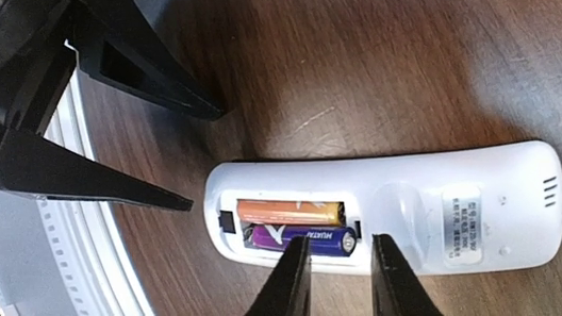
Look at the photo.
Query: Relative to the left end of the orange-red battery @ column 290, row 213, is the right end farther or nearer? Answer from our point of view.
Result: nearer
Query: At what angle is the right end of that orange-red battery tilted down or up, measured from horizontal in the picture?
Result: down by 2°
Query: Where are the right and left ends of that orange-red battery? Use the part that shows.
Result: column 343, row 214 and column 237, row 210
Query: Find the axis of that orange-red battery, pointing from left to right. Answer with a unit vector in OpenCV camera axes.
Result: (0.87, -0.03, -0.49)
